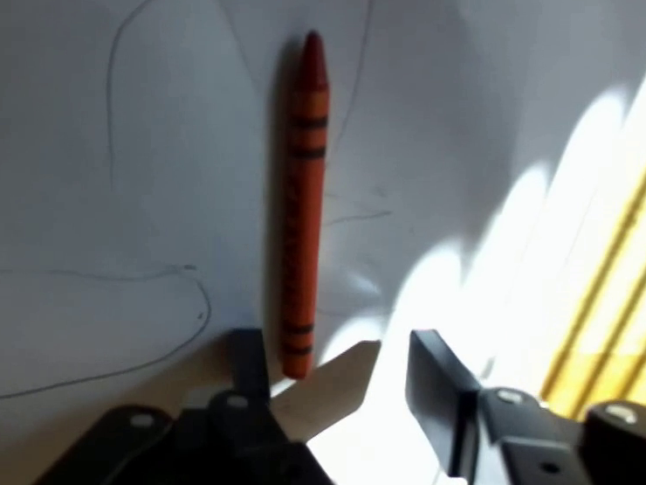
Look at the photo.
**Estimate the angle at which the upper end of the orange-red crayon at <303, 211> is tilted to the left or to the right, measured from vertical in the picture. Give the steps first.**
Ends: upper <313, 31>; lower <294, 378>
Result: 3° right

